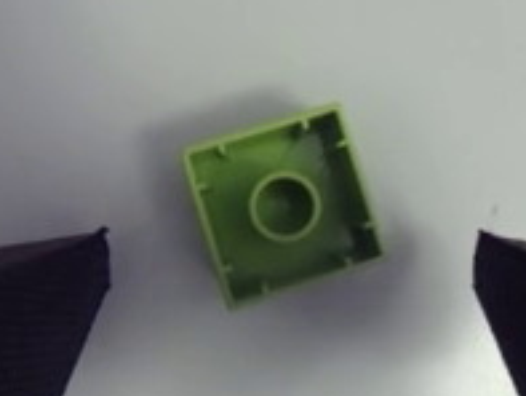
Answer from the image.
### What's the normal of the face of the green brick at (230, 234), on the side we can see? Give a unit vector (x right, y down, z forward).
[0.04, -0.06, -1.00]

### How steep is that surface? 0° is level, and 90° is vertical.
4°.

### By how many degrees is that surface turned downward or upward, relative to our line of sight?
0°.

